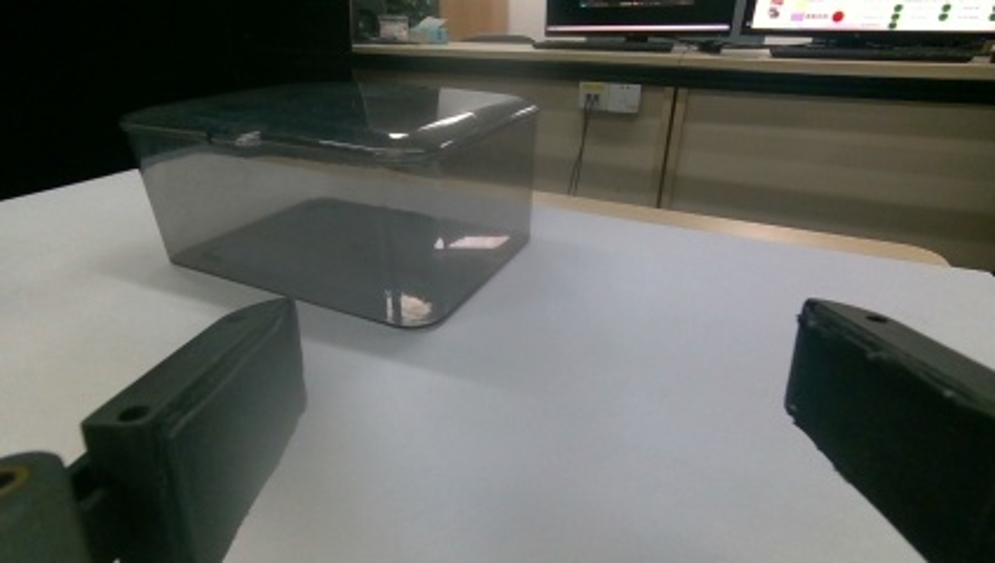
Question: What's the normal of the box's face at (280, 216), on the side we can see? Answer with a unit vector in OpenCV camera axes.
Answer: (-0.43, 0.43, -0.80)

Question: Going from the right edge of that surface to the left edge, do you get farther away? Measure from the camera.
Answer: yes

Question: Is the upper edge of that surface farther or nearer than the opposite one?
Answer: nearer

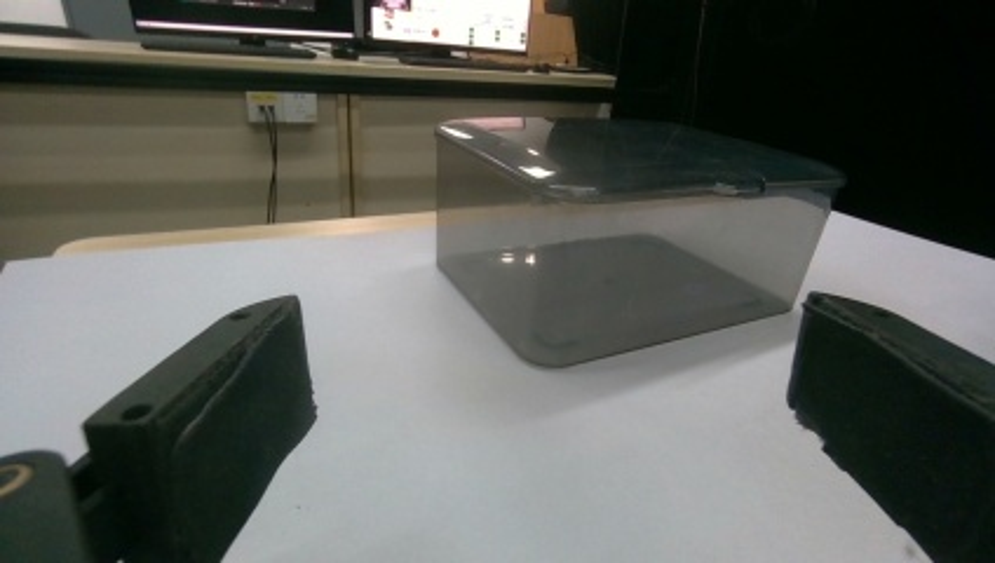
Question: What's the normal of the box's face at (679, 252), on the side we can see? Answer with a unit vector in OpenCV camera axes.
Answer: (0.43, 0.43, -0.79)

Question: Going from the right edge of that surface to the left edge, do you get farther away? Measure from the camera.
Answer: no

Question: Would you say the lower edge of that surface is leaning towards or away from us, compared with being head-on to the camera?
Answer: away from us

